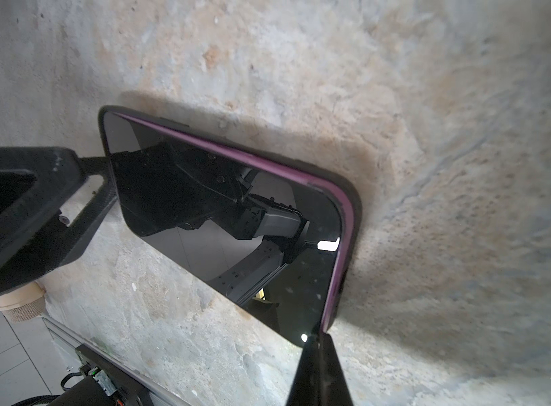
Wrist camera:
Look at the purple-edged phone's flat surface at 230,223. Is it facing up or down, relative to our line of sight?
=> down
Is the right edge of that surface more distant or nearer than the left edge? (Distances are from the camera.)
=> nearer
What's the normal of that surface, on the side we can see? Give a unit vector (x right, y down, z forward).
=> [-0.58, 0.30, -0.76]
